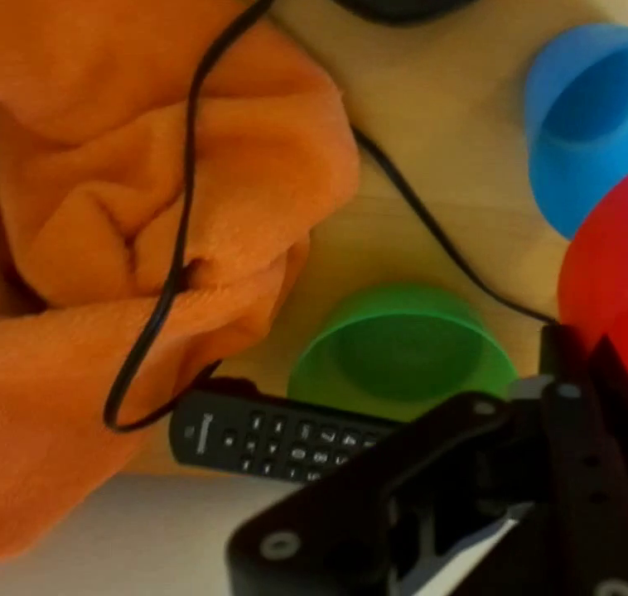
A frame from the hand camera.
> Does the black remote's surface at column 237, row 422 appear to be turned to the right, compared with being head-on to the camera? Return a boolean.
False
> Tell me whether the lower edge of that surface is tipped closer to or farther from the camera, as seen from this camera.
Farther from the camera
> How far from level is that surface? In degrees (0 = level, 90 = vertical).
10°
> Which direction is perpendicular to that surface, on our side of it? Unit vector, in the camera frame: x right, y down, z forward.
[-0.09, 0.44, -0.89]
